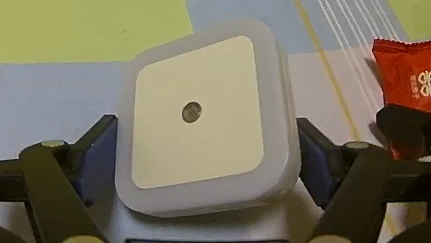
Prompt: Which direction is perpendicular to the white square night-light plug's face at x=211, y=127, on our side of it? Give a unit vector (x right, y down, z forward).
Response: x=-0.48, y=-0.30, z=-0.82

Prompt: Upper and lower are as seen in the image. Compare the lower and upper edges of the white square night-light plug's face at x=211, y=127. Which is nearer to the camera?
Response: lower

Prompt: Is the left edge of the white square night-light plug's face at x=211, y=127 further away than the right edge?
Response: yep

